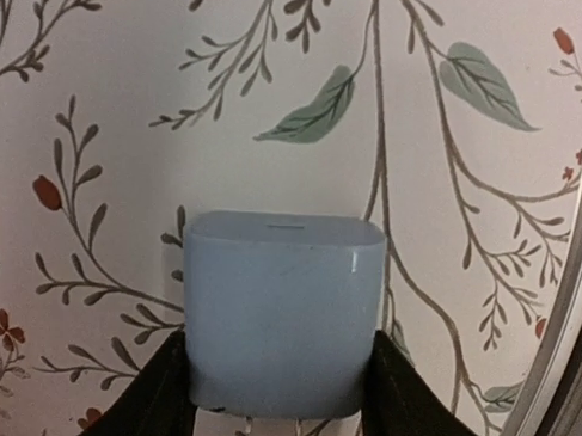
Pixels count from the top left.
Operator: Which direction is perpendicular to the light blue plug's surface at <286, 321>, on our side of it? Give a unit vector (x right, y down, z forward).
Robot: [0.00, 0.19, -0.98]
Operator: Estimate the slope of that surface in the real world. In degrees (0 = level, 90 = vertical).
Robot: 1°
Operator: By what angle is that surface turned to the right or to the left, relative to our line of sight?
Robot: 1° to the left
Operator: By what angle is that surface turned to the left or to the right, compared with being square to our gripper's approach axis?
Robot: 2° to the left
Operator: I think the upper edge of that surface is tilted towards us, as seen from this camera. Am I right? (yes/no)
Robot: yes
